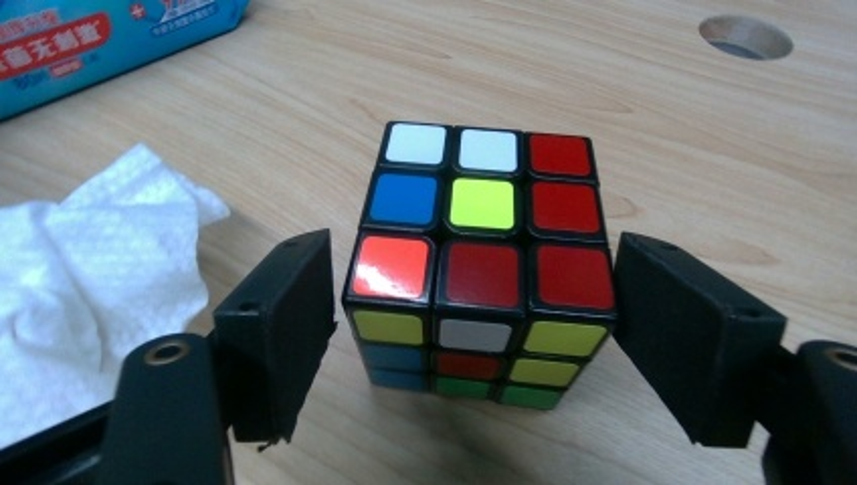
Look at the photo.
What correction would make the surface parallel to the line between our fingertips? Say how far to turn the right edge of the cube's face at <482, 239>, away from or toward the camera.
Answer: 0 degrees
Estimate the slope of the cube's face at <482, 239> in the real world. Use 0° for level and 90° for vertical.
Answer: 2 degrees
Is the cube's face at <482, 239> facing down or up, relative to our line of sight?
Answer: Up
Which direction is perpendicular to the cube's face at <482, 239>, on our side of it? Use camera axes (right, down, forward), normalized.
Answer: (0.00, -0.57, -0.83)
